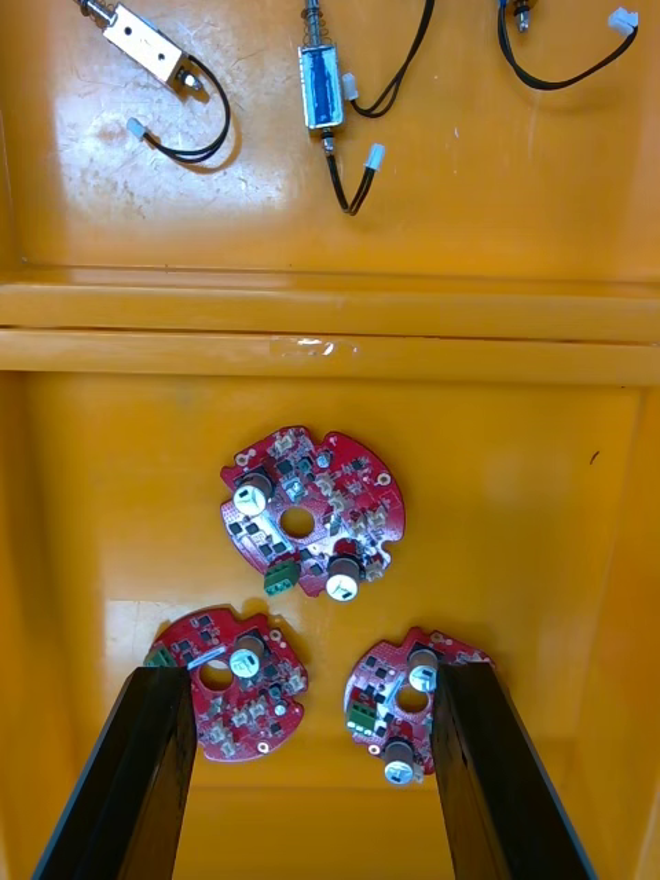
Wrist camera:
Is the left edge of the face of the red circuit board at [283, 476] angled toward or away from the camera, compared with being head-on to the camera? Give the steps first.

Normal (right, down, forward): [-0.12, 0.37, -0.92]
Result: Away.

